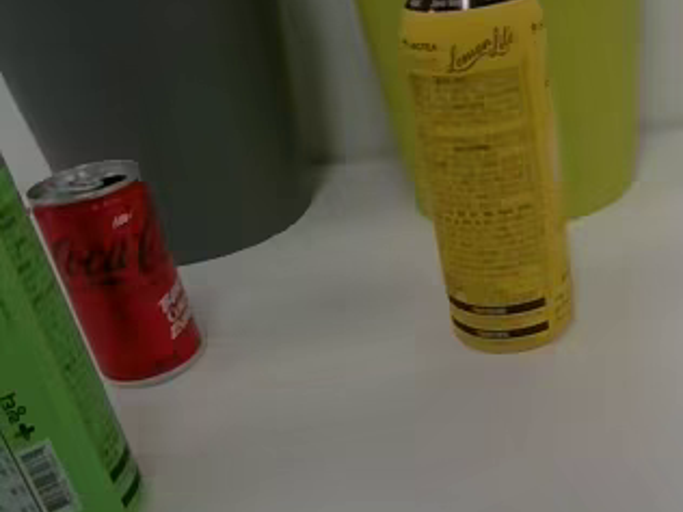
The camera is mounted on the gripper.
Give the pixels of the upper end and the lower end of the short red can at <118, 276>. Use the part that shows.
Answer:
<72, 168> and <162, 379>
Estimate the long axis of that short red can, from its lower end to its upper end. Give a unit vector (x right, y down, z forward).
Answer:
x=-0.24, y=-0.89, z=-0.40
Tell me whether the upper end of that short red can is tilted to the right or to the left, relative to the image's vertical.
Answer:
left
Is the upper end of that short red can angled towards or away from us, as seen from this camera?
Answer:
towards
